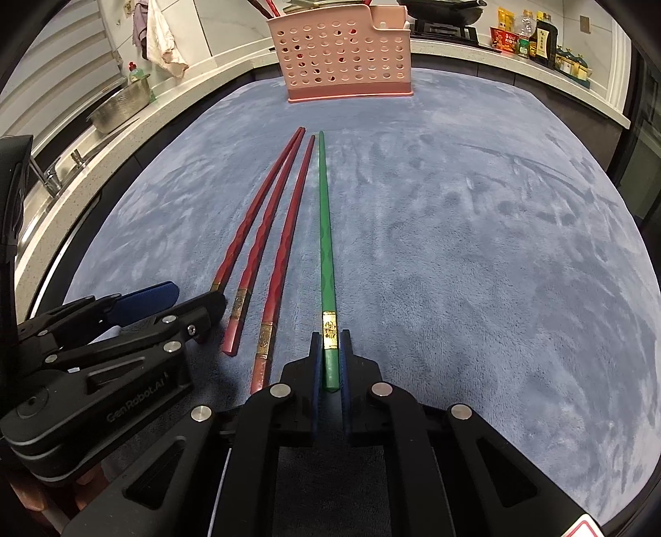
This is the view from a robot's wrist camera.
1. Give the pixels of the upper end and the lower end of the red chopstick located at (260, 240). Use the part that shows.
(303, 129) and (228, 355)
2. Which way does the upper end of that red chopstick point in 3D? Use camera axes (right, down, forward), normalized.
[0.10, -0.83, 0.55]
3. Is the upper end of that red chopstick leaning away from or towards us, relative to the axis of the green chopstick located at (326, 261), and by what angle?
Towards by 4°
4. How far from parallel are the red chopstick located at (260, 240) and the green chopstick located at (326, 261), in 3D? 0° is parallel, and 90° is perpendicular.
8°
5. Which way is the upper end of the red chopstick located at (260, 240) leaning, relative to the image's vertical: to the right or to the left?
Right
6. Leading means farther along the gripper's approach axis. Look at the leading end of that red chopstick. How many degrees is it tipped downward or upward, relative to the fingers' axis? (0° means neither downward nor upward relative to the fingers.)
Up by 44°
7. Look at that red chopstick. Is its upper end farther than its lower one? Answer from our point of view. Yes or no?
Yes
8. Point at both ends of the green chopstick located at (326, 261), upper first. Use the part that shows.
(321, 131) and (332, 391)
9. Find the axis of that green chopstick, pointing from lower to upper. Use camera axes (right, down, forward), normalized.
[-0.04, -0.82, 0.57]
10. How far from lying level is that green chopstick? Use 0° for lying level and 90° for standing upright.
1°
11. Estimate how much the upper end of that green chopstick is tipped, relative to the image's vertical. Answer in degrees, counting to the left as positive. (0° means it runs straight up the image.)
3
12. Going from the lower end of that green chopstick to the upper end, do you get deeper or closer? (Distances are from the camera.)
Deeper
